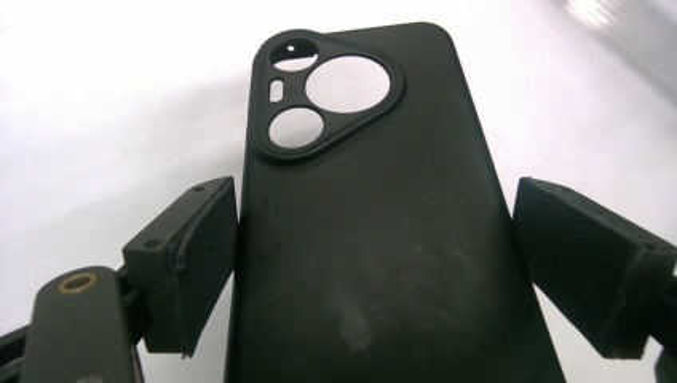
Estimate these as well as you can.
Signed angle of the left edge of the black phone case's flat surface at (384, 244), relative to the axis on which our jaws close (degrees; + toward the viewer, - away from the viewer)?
-4
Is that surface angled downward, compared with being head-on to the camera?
No.
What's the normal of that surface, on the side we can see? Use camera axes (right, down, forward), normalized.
x=-0.08, y=-0.45, z=-0.89
